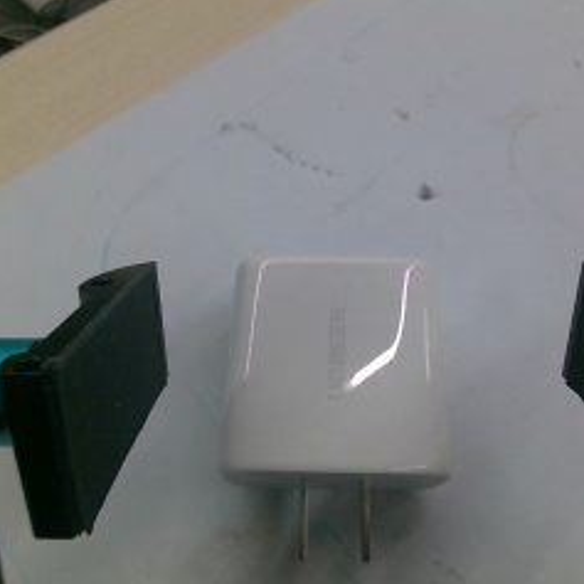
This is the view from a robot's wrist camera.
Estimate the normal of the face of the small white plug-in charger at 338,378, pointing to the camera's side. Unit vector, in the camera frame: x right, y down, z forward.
x=-0.02, y=-0.42, z=-0.91
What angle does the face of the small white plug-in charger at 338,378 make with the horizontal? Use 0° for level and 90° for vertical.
2 deg
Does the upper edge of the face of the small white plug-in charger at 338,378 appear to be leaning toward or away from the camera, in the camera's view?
away from the camera
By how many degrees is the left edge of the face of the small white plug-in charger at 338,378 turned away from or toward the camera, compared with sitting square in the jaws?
2 deg toward the camera
